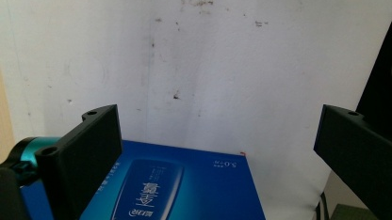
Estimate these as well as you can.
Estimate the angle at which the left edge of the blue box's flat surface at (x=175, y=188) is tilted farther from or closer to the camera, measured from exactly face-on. 8 deg closer to the camera.
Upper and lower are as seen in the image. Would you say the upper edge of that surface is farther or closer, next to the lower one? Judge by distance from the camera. Farther.
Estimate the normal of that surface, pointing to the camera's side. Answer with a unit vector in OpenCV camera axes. x=0.14, y=-0.93, z=-0.34
